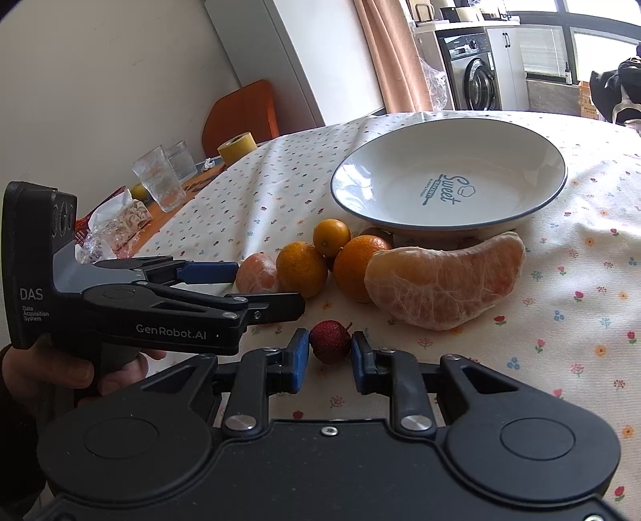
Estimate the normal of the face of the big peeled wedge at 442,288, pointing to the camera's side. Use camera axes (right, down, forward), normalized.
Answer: (-0.18, 0.04, -0.98)
